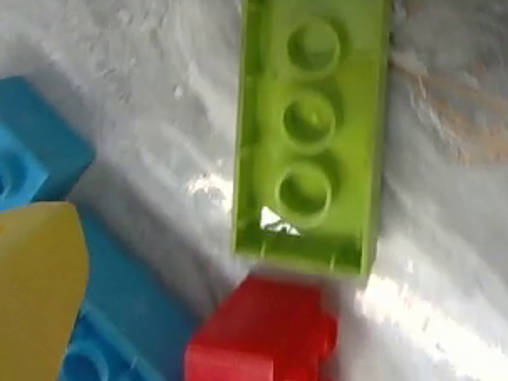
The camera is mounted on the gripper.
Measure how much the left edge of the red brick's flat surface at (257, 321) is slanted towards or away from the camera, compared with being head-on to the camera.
away by 1°
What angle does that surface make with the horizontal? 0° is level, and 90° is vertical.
90°
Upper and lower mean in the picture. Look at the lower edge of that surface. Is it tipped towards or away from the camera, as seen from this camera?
towards
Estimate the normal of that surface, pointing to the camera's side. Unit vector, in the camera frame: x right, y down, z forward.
x=0.00, y=-0.94, z=-0.34
